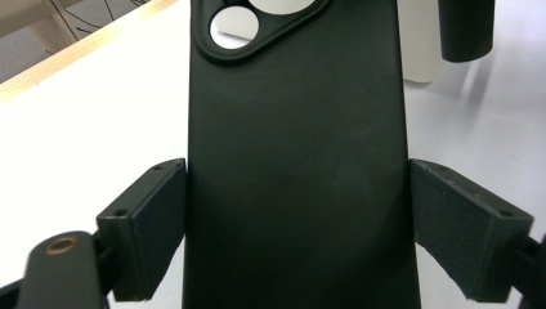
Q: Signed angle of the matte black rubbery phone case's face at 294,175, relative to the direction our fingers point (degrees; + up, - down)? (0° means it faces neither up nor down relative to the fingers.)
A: 22
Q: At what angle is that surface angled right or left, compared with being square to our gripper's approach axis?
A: left by 1 degree
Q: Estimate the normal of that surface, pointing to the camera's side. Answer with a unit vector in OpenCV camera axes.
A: [-0.02, -0.07, -1.00]
